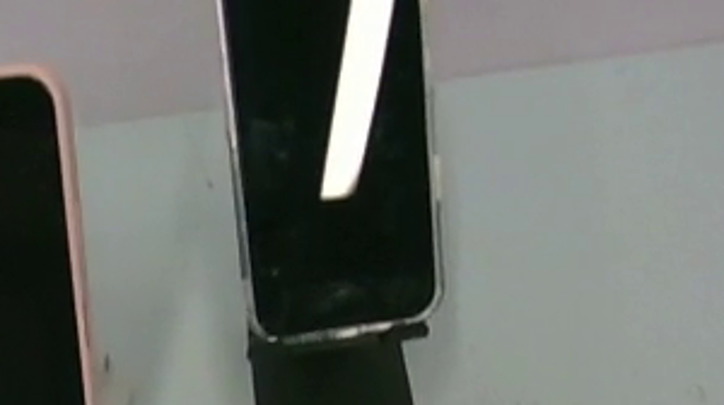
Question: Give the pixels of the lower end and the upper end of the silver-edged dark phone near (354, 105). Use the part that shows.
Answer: (336, 202) and (374, 0)

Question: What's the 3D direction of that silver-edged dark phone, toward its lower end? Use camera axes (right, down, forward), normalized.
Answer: (-0.14, 0.99, -0.10)

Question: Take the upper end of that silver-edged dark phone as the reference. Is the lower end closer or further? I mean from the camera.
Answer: closer

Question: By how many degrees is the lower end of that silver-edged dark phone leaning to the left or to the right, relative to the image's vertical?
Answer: 11 degrees to the left

